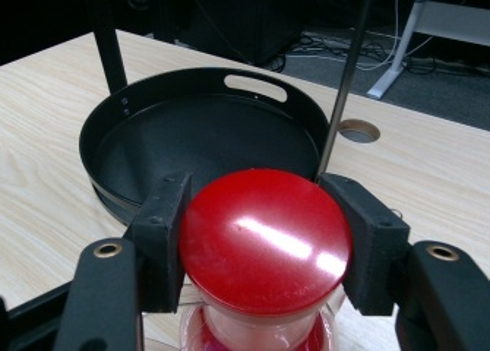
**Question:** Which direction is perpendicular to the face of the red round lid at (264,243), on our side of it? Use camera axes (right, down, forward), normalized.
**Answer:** [0.01, -0.71, -0.71]

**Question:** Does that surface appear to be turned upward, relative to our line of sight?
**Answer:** Yes

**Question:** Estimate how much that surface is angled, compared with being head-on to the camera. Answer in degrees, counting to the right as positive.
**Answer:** 4

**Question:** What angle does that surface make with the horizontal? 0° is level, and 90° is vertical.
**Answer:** 2 deg

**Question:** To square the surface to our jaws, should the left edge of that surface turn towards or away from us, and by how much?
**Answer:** Turn it towards us by 2 deg

